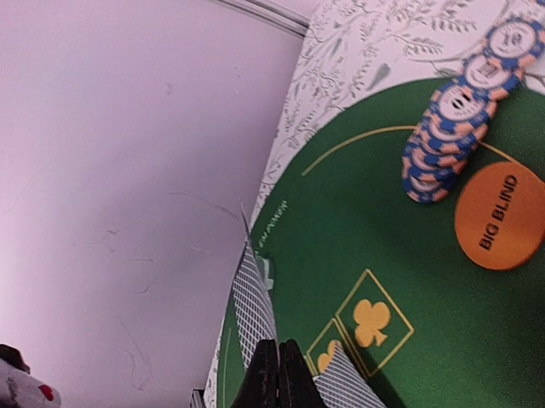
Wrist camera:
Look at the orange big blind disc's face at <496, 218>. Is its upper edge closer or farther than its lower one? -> Farther.
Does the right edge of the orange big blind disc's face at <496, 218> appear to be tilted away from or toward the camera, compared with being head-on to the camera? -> Toward the camera.
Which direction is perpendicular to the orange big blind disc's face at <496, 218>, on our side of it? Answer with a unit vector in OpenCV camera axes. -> (-0.90, -0.25, -0.37)
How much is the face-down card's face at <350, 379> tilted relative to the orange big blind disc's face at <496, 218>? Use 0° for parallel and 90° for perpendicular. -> 11 deg.
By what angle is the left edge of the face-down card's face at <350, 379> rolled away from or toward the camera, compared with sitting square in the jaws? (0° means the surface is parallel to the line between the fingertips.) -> 66 deg away from the camera.
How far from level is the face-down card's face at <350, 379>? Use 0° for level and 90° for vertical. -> 10 deg.
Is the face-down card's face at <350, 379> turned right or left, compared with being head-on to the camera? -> Left.
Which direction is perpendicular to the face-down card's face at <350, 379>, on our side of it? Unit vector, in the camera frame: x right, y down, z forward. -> (-0.92, -0.33, -0.20)
